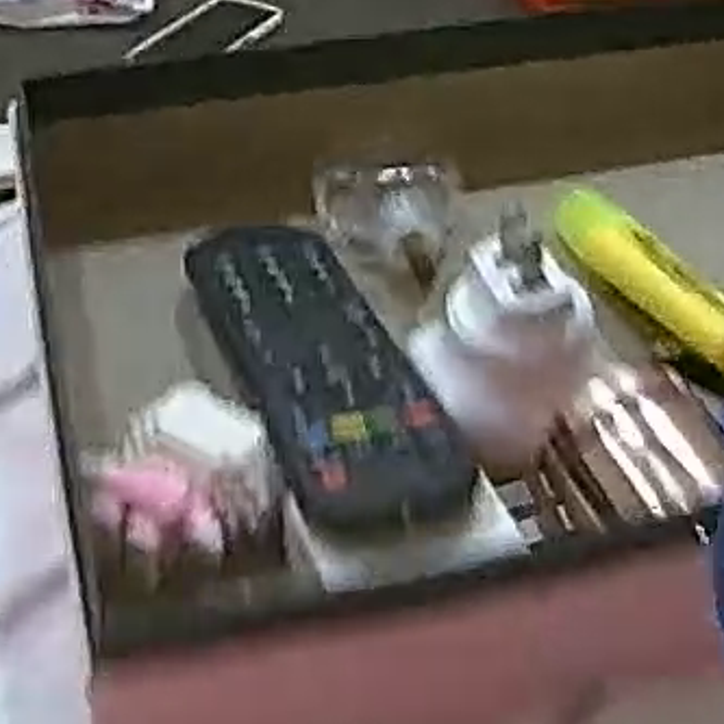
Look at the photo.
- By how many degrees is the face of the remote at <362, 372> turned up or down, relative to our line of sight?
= Up by 56°.
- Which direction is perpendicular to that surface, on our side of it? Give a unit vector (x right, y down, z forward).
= (-0.03, -0.83, -0.55)
